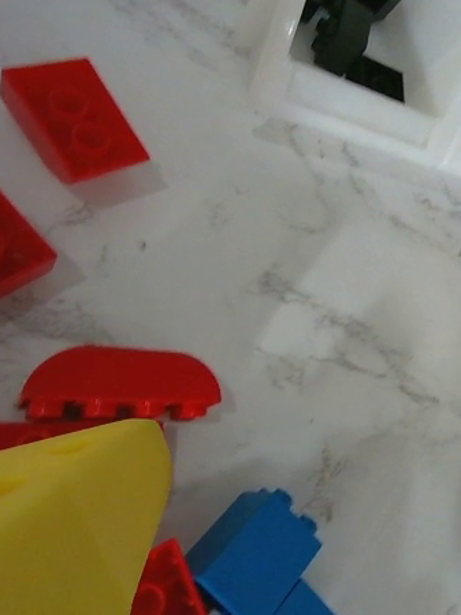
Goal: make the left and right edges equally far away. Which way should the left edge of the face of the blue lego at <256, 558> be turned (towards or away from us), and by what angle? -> Turn it 22 degrees away from us
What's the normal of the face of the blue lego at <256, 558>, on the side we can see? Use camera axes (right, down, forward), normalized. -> x=0.33, y=-0.28, z=-0.90
